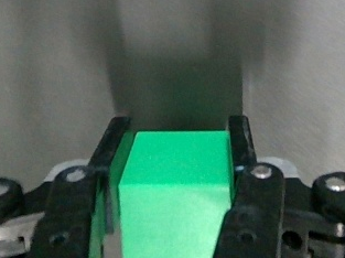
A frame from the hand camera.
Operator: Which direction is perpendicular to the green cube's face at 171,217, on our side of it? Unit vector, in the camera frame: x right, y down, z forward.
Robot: (-0.12, 0.44, -0.89)
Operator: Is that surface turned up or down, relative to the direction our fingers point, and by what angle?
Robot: Down by 4 degrees.
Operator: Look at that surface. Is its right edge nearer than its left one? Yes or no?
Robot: Yes.
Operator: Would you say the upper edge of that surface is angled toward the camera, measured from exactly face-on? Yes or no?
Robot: Yes.
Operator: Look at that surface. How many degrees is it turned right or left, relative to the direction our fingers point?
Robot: Left by 3 degrees.
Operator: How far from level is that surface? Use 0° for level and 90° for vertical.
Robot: 1 degree.
